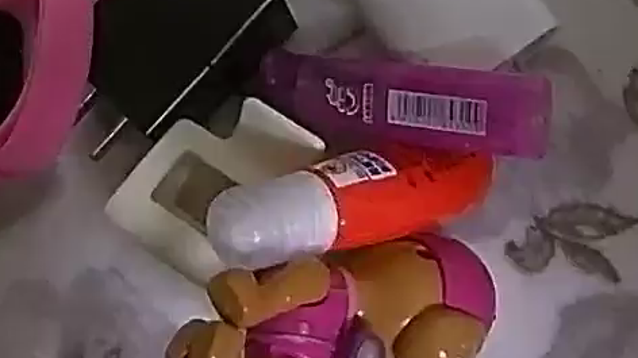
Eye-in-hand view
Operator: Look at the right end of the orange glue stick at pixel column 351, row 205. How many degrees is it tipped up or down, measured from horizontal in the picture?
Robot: 12 degrees up
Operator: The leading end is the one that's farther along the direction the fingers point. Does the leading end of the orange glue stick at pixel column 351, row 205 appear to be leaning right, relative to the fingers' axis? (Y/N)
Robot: Y
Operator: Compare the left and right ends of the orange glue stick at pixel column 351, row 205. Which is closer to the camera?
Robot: Left
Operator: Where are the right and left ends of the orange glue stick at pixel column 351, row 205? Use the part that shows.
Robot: column 496, row 172 and column 206, row 232
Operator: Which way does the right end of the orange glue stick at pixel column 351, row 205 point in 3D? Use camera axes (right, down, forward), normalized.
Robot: [0.86, -0.15, 0.49]
